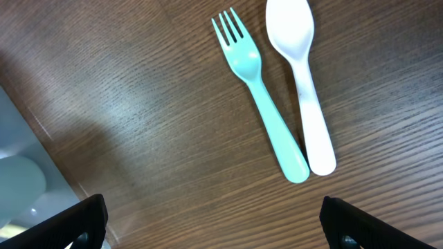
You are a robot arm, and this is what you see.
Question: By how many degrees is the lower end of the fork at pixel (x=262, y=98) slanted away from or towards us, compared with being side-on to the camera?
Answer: 12 deg away

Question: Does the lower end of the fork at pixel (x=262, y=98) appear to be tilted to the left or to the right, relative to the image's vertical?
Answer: right

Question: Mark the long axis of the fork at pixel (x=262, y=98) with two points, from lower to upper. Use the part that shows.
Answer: (x=301, y=182) and (x=221, y=12)

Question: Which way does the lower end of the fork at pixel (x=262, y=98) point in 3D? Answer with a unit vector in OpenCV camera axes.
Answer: [0.46, 0.86, 0.21]

